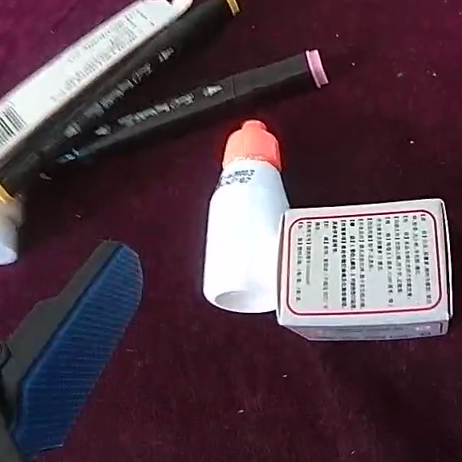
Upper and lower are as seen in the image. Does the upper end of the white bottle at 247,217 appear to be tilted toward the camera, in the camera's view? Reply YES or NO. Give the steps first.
Ends: upper 261,121; lower 236,312
Axis, lower to upper (right, down, forward): [0.13, -0.88, 0.45]
Result: NO
